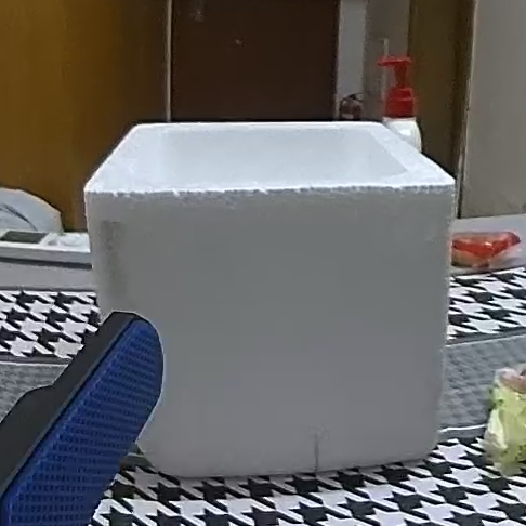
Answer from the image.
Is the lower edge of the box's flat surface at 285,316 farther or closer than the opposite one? Farther.
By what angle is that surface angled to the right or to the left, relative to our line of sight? Right by 6 degrees.
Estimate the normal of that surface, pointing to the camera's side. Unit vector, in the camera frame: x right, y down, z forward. (0.05, 0.37, -0.93)
